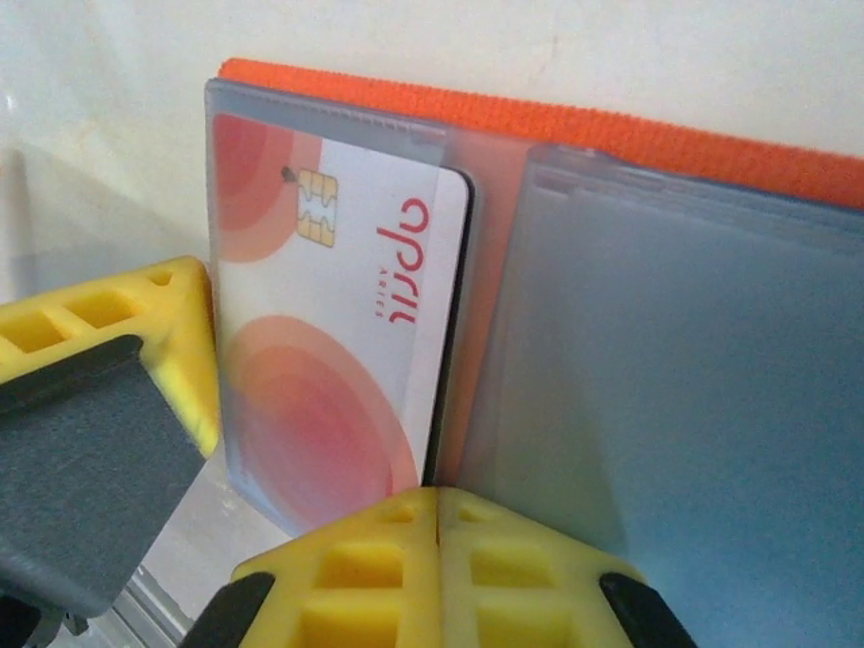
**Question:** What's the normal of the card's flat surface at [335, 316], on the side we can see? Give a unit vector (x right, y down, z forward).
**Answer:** (-0.54, 0.29, -0.79)

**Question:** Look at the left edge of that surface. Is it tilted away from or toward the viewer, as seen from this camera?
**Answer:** Away from the viewer.

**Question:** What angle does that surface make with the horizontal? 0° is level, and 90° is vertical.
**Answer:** 1°.

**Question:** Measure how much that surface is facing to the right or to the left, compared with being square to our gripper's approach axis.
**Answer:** To the left by 33°.

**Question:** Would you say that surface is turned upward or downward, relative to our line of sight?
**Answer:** Downward.

